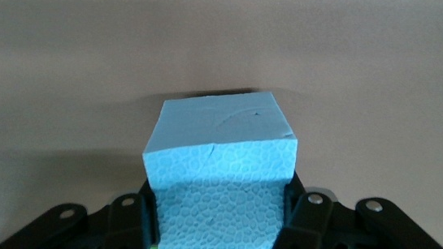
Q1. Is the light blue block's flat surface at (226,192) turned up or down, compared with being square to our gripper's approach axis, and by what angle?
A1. 4 degrees down.

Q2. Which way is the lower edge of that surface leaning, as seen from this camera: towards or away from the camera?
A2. Away.

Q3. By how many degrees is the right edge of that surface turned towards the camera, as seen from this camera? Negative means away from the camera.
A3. -3

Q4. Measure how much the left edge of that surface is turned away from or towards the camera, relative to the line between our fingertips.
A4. 5 degrees towards.

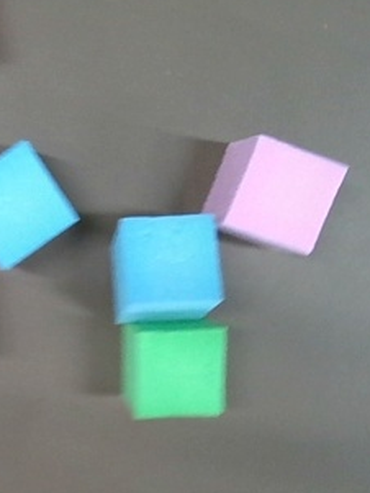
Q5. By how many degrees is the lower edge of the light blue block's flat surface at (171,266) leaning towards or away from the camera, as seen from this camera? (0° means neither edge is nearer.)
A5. 1 degree away.

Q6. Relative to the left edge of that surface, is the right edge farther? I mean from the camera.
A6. Yes.

